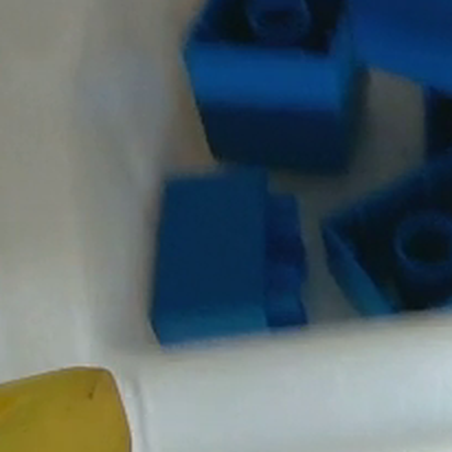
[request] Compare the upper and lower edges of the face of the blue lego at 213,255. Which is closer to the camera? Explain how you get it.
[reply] Normal (right, down, forward): x=-0.16, y=-0.62, z=-0.76
Result: lower
